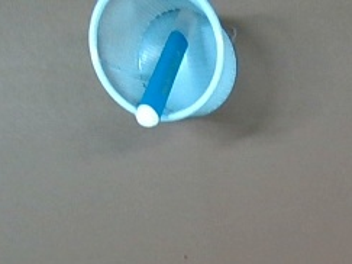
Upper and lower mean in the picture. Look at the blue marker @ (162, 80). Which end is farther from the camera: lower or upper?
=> upper
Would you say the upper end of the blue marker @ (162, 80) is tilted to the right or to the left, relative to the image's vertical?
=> right
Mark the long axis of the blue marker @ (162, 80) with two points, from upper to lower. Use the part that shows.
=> (181, 31) and (143, 127)
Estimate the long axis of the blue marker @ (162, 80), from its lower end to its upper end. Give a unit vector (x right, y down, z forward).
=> (0.24, -0.62, 0.75)
